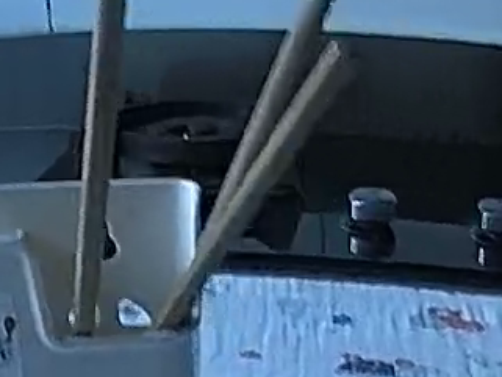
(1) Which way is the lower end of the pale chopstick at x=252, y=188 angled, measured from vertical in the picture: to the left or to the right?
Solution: left
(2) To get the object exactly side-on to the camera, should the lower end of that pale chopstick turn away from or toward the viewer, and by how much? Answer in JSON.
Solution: {"turn": "toward", "degrees": 38}
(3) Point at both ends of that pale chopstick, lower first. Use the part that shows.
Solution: x=158, y=329 and x=344, y=48
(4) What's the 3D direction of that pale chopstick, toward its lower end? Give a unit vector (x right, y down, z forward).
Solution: x=-0.44, y=0.67, z=0.60
